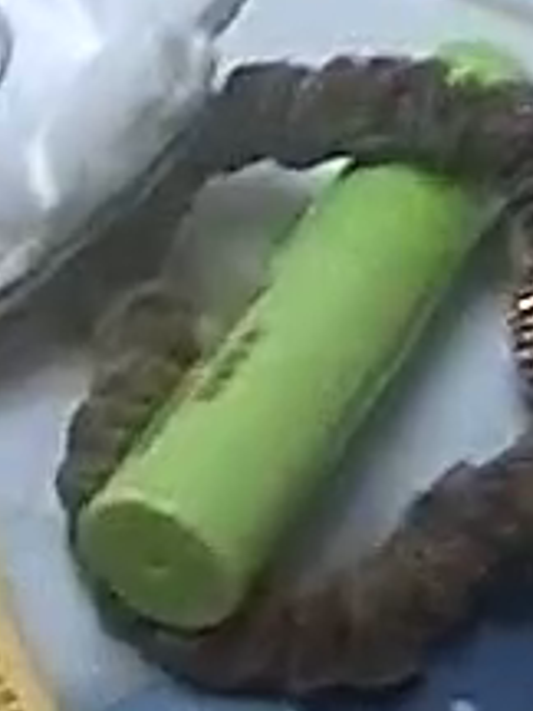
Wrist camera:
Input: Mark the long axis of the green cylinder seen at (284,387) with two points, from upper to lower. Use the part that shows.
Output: (439,156) and (128,617)
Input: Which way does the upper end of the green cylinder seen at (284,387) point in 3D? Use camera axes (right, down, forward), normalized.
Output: [0.45, -0.65, 0.61]
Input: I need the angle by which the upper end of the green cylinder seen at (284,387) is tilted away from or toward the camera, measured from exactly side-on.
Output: 38 degrees away
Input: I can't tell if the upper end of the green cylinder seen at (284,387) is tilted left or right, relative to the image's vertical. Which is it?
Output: right
